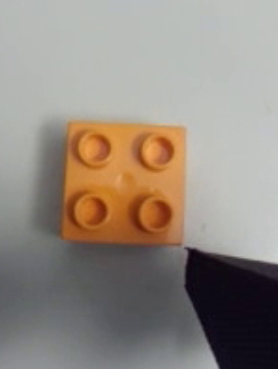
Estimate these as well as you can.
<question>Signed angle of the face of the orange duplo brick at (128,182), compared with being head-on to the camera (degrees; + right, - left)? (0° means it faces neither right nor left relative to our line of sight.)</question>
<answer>3</answer>
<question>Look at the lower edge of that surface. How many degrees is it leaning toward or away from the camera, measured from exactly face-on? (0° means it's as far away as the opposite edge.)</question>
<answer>toward the camera by 7 deg</answer>
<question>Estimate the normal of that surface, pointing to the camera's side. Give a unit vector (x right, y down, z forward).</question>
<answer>[0.07, -0.11, -0.99]</answer>
